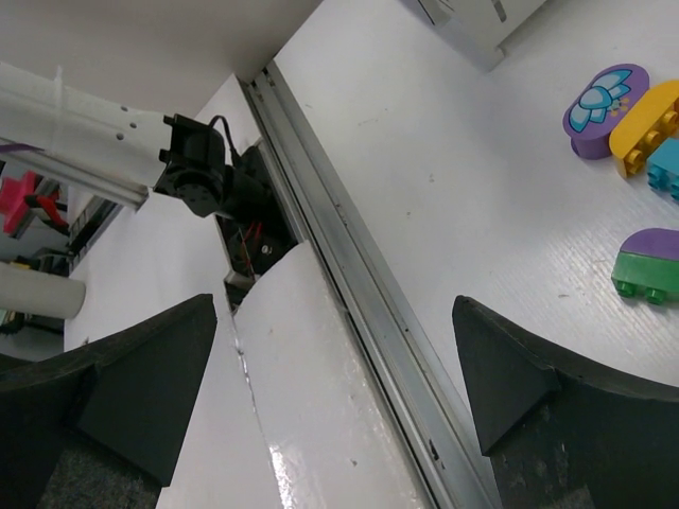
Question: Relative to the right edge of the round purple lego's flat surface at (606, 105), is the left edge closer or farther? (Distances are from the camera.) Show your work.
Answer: Normal (right, down, forward): (-0.61, -0.27, -0.74)
Result: farther

